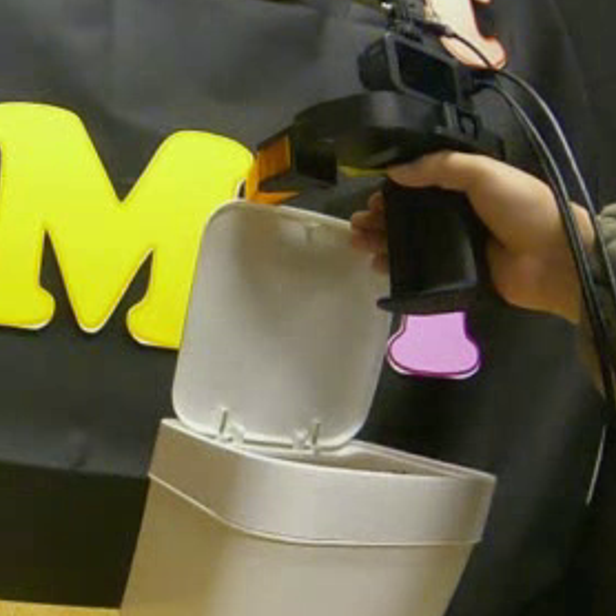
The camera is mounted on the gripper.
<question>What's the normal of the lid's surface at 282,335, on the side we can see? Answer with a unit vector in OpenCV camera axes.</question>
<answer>[0.54, 0.04, -0.84]</answer>
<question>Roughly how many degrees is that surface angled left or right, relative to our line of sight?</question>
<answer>30 deg right</answer>
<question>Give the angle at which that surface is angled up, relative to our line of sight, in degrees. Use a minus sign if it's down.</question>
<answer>-5</answer>
